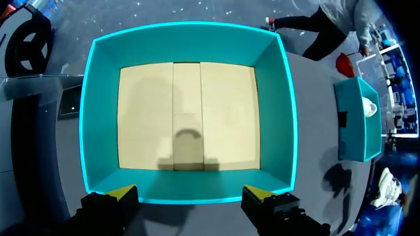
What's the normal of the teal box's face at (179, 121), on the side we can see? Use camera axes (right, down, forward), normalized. [0.13, -0.10, -0.99]
